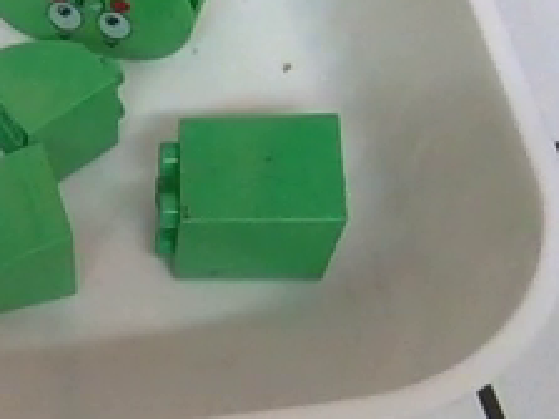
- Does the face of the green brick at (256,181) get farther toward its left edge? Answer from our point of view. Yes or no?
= No.
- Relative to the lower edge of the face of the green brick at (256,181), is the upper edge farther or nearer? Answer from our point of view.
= Farther.
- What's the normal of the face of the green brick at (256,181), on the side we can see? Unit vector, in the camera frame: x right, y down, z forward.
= (0.14, -0.49, -0.86)
